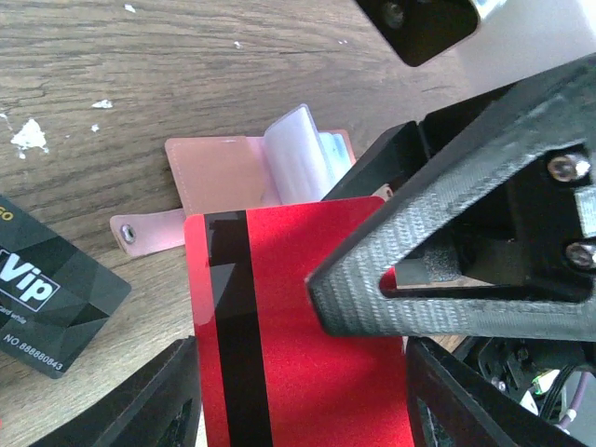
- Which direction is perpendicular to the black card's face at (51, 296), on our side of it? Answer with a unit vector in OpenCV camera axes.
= (0.55, -0.24, -0.80)
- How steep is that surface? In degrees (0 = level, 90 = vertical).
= 1°
